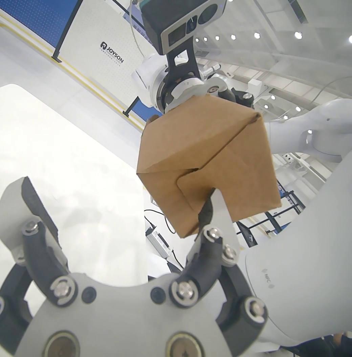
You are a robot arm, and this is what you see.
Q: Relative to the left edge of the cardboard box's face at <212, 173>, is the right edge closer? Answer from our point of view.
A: No.
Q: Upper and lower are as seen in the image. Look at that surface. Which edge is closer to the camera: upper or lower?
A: Upper.
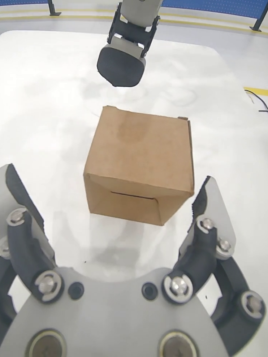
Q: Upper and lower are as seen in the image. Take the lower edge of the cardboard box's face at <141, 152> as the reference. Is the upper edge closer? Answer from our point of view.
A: No.
